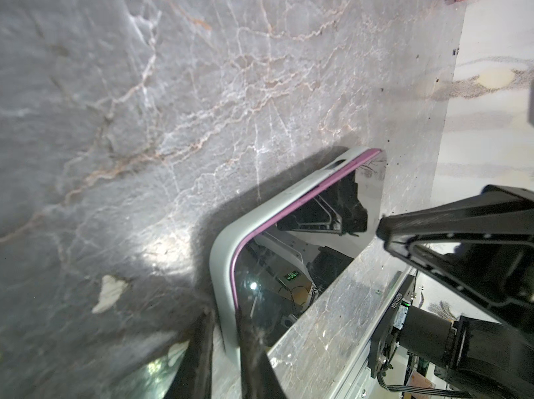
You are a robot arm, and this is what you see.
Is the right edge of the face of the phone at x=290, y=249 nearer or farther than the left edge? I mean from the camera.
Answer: Farther.
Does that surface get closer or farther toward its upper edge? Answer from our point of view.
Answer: Closer.
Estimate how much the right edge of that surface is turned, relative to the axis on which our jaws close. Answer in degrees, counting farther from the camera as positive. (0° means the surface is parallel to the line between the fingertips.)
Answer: 36
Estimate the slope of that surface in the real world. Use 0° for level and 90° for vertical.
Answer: 4 degrees.
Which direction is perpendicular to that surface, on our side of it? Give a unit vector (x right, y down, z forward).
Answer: (0.74, 0.18, -0.65)
